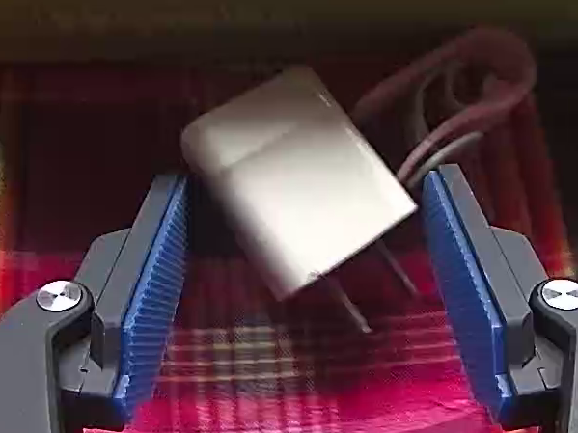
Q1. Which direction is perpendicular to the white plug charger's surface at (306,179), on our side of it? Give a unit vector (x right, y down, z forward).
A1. [0.14, -0.26, -0.96]

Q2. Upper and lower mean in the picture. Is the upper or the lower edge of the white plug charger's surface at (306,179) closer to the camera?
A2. Lower.

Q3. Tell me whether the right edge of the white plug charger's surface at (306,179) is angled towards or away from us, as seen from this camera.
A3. Away.

